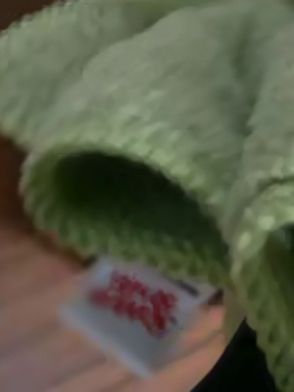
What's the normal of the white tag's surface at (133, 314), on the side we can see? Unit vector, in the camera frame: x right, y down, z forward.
[0.47, 0.02, -0.88]
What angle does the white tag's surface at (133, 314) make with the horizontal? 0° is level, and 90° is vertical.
1°.
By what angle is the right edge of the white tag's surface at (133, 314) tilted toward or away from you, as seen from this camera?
28° away from me.
